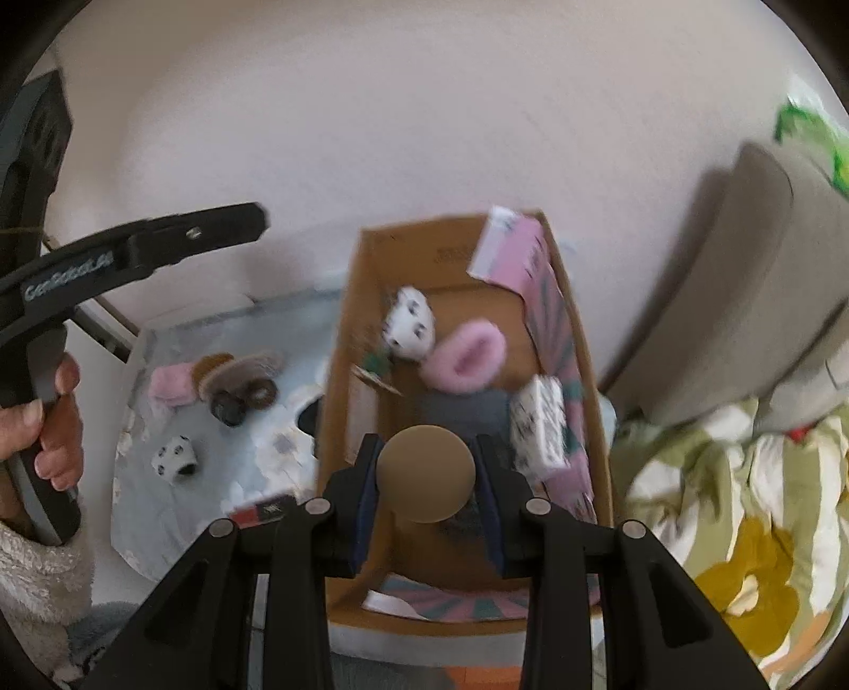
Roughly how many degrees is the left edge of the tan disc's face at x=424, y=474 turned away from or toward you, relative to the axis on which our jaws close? Away from me by 2 deg.
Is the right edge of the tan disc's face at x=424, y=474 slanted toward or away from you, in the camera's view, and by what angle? Toward me by 2 deg.
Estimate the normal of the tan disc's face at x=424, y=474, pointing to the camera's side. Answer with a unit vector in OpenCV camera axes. (-0.03, -0.31, -0.95)
